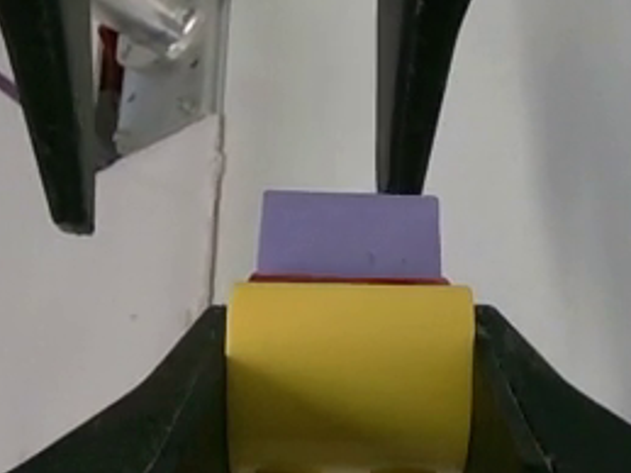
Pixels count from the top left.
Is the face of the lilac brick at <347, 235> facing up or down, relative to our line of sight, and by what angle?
34 deg up
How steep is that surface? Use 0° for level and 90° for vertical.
44 deg
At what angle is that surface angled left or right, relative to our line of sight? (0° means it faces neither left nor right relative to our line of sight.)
4 deg right
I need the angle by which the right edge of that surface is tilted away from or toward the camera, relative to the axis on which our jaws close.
4 deg away from the camera
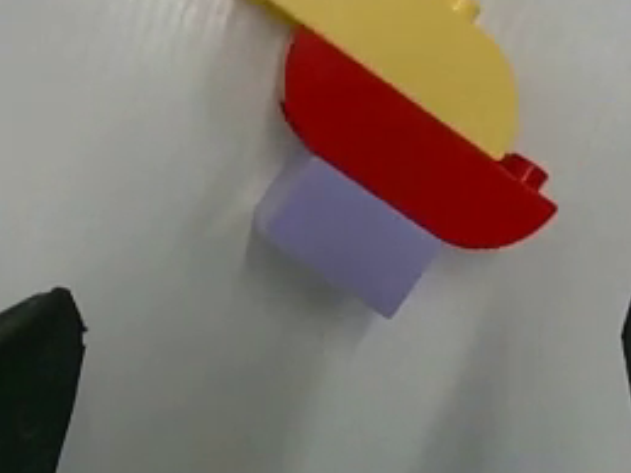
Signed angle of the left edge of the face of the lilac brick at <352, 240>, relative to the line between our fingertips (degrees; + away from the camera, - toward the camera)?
-11
